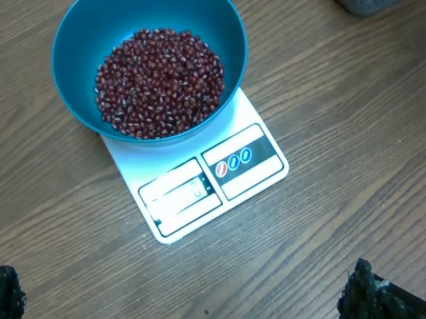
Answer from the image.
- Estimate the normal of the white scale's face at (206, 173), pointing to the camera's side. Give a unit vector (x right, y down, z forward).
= x=0.06, y=-0.19, z=-0.98
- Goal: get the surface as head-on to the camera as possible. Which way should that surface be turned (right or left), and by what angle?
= turn it left by 2°
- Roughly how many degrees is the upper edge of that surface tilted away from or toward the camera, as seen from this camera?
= away from the camera by 9°
